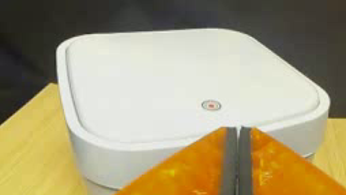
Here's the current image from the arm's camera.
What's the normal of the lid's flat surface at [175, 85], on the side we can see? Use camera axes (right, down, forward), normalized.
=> (0.00, -0.83, -0.55)
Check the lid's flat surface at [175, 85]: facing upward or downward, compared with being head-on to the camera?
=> upward
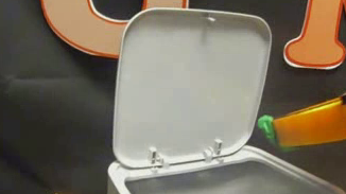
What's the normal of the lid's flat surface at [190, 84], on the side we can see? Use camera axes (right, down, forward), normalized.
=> (0.47, 0.35, -0.81)
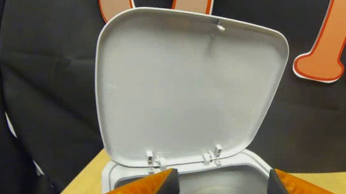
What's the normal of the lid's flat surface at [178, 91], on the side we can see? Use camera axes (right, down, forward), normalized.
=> (0.25, 0.52, -0.82)
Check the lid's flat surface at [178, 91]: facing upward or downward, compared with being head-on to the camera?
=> downward
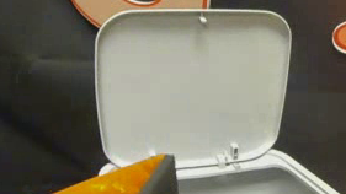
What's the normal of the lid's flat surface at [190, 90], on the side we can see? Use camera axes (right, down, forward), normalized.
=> (0.23, 0.46, -0.86)
